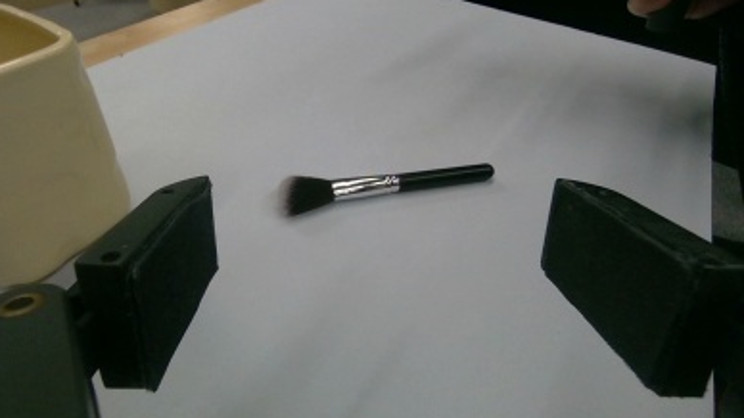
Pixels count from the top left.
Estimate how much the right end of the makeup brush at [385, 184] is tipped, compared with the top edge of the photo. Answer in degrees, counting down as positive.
-7
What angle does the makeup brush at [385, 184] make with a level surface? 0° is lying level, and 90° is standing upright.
1 degree
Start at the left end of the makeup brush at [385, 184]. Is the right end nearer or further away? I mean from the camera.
further away
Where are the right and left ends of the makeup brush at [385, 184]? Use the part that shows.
[494, 171] and [282, 196]
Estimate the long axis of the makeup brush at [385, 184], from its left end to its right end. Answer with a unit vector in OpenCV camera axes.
x=0.95, y=-0.13, z=0.30
